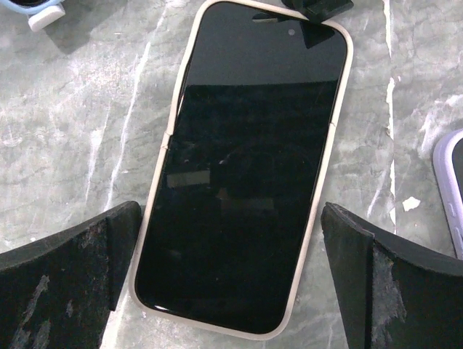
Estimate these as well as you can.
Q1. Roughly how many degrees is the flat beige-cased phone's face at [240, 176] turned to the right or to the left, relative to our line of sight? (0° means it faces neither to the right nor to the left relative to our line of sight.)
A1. 0°.

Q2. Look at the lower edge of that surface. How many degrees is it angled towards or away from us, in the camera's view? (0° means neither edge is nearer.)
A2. 0°.

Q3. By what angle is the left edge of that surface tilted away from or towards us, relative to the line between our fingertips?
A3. 0°.

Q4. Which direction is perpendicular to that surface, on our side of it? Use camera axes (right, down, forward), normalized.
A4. x=-0.04, y=0.00, z=-1.00

